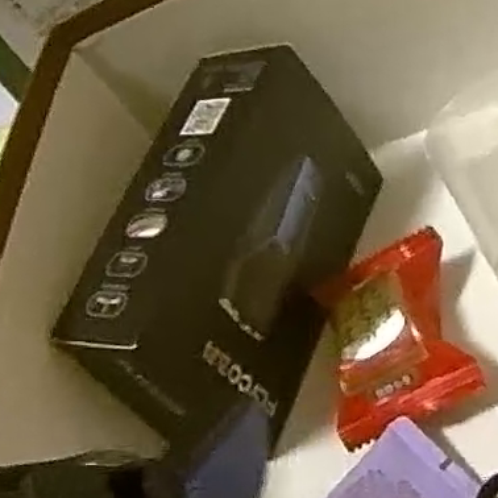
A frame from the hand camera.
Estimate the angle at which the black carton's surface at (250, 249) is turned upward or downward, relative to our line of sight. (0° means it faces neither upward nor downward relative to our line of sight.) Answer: 0 deg
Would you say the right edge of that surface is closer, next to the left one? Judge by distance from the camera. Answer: nope
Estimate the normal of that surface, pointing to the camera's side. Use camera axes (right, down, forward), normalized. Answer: (0.74, 0.00, -0.67)
